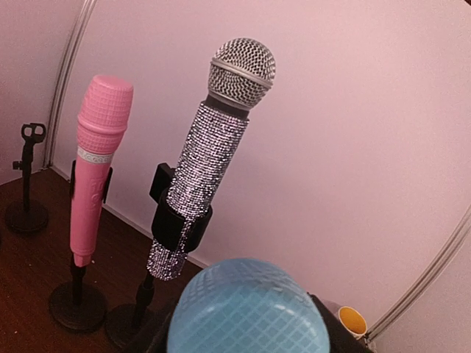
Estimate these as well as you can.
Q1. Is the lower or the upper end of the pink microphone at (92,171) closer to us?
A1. the upper end

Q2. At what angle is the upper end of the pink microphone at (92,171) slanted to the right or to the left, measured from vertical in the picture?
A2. 10 deg to the right

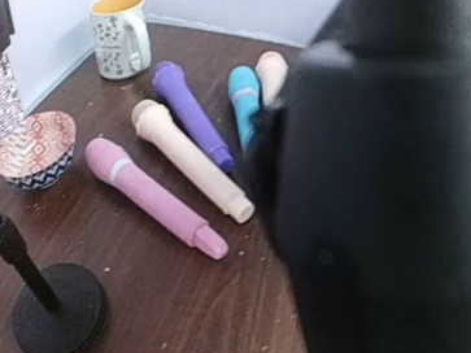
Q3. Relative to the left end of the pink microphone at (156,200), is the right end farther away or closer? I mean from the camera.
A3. closer

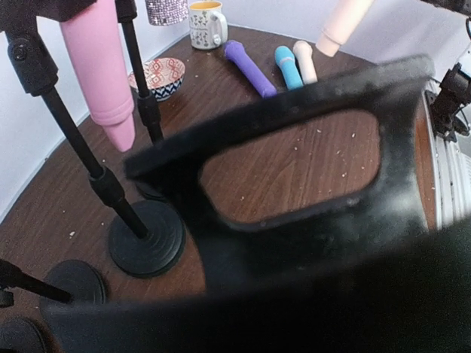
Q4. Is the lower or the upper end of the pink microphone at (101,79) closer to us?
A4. the upper end

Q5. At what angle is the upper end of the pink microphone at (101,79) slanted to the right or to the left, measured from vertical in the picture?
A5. 16 deg to the left

